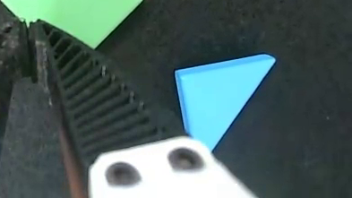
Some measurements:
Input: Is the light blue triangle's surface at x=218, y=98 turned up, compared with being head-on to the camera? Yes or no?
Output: No
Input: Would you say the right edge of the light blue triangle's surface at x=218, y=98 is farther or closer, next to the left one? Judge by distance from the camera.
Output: Farther
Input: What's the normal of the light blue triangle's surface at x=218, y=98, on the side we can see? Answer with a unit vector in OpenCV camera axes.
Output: x=0.26, y=0.29, z=-0.92
